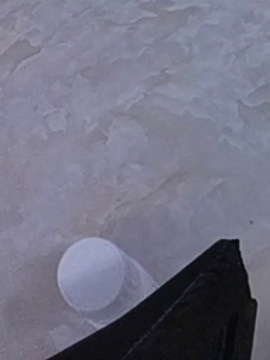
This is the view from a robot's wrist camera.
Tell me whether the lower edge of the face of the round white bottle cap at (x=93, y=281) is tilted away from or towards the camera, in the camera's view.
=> towards the camera
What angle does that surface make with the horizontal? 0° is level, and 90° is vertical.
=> 16°
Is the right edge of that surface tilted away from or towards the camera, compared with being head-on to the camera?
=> towards the camera
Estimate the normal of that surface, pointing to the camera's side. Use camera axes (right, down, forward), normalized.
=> [-0.14, -0.71, -0.69]
